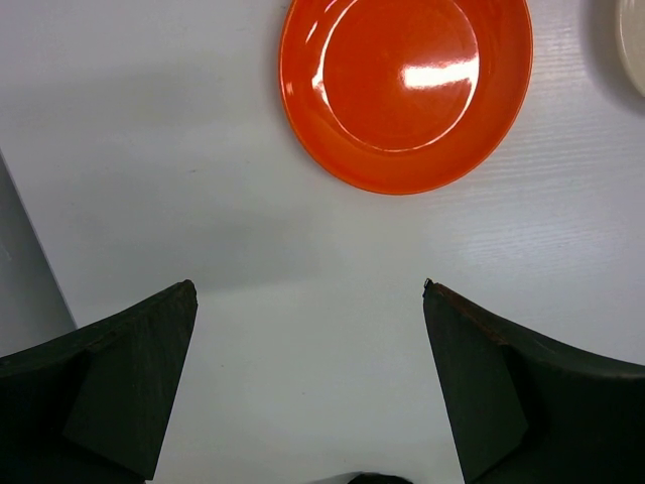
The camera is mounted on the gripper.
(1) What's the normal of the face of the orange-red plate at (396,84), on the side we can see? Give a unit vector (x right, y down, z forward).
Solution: (-0.01, 0.32, -0.95)
